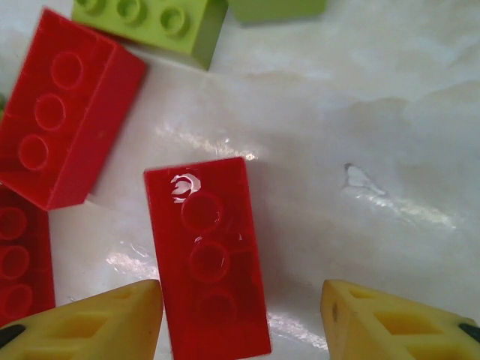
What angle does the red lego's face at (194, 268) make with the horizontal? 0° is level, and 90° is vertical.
15°.

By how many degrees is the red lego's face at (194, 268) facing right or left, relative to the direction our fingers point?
3° right.

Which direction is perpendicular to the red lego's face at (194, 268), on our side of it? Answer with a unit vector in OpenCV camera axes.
(0.05, -0.05, -1.00)

